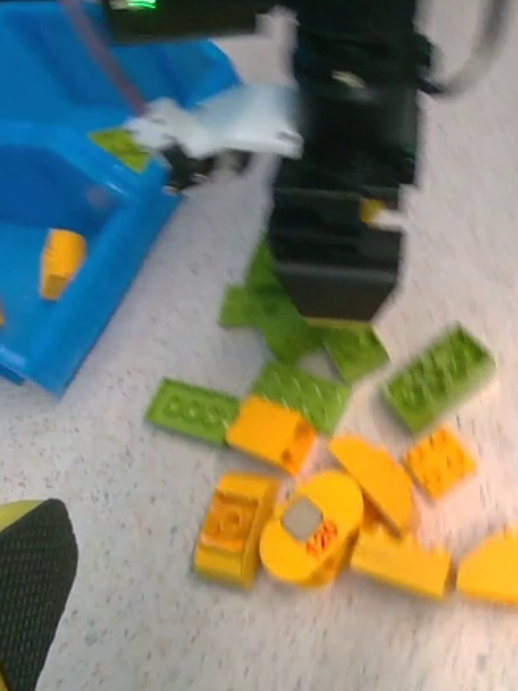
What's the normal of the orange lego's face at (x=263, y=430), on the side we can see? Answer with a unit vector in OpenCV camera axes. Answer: (-0.38, -0.46, -0.80)
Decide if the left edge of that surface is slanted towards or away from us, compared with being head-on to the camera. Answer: Away.
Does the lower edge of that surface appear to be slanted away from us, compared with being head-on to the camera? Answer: No.
